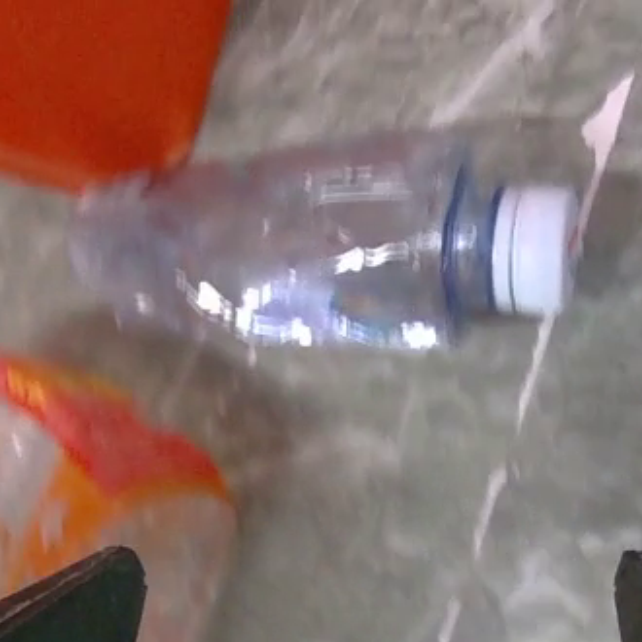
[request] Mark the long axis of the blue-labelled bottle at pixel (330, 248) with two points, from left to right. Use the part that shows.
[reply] (73, 263) and (576, 236)
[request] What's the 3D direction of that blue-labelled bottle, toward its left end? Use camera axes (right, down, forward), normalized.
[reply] [-0.83, 0.01, 0.56]
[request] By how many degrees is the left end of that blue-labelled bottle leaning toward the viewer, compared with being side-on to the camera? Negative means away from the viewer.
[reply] -36
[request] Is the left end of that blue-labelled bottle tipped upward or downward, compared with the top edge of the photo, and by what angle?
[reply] 3 deg downward.
